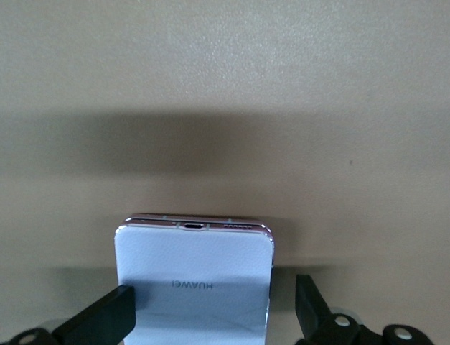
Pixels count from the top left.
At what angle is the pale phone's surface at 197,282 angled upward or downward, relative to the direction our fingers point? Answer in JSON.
{"direction": "down", "degrees": 10}
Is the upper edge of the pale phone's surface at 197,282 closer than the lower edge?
Yes.
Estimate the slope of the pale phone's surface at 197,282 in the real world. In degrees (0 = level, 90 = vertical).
2 deg.
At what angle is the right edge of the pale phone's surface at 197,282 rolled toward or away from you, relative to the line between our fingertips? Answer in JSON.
{"direction": "none", "degrees": 0}
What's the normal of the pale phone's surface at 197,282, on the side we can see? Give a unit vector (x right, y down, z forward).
[-0.03, 0.25, -0.97]
